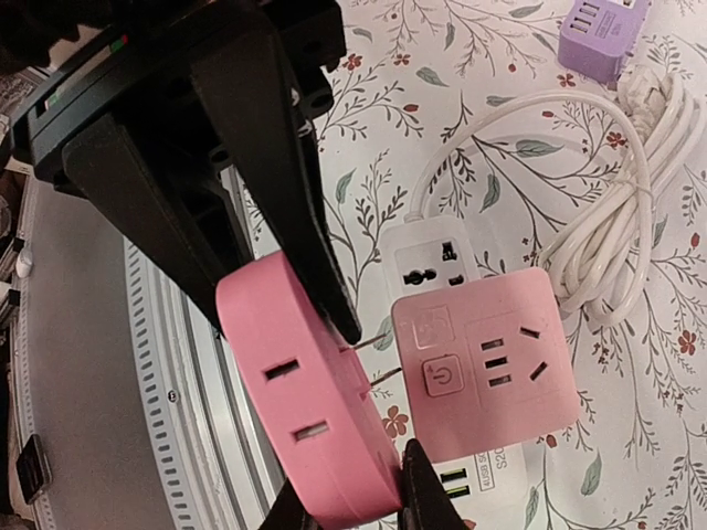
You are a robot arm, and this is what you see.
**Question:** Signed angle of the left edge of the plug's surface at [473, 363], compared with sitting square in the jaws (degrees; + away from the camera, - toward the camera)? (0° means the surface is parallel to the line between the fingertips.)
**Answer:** 8

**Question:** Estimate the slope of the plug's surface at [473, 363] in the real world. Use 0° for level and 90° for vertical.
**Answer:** 15 degrees

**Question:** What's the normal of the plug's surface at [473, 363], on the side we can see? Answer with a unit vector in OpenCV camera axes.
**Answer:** (-0.15, -0.26, -0.95)

